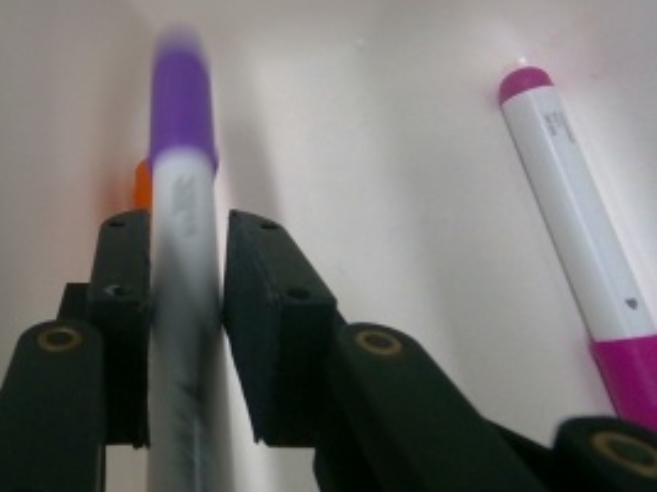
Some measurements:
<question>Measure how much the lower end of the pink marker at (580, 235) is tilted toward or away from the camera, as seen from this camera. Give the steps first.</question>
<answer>Ends: lower (651, 429); upper (521, 67)
Axis, upper to lower (right, down, forward): [0.20, 0.97, -0.14]
Result: Toward by 5 deg</answer>
